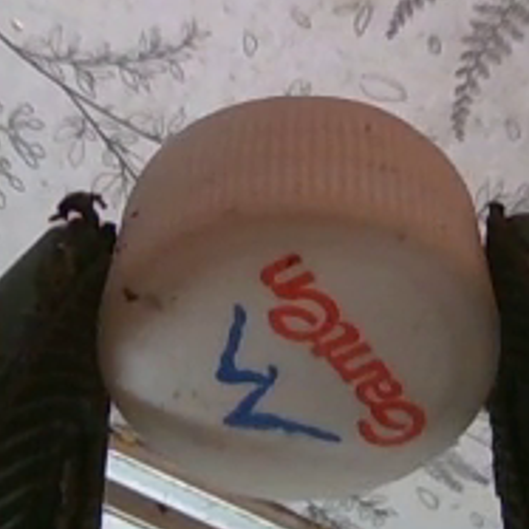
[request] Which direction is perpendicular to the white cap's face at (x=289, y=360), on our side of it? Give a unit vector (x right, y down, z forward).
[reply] x=-0.01, y=0.61, z=-0.80
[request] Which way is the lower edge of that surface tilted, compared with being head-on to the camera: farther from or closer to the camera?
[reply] farther
